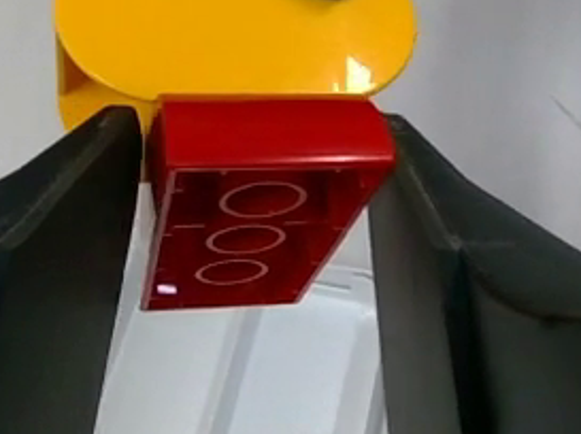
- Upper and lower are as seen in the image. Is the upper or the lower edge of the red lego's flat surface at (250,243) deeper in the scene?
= the lower edge
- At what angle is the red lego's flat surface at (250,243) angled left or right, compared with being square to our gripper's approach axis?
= 5° right
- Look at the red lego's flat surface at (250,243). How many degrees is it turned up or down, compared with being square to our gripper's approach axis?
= 2° down
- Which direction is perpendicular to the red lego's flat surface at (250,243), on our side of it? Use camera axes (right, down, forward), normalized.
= [0.08, 0.90, -0.43]
